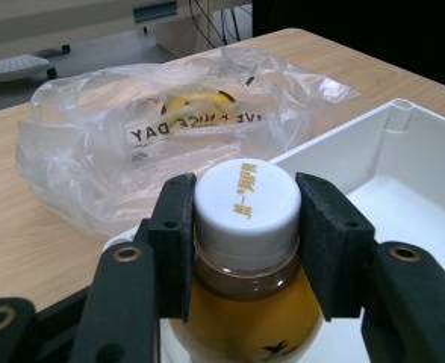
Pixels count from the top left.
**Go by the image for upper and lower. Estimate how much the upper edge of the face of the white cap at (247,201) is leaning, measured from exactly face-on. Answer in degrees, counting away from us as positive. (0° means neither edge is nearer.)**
46

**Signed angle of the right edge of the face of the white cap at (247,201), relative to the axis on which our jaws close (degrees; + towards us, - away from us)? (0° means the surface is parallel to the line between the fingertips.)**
1

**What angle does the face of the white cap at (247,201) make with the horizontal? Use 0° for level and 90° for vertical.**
3°.

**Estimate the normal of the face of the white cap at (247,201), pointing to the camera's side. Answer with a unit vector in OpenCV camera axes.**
(0.00, -0.76, -0.65)

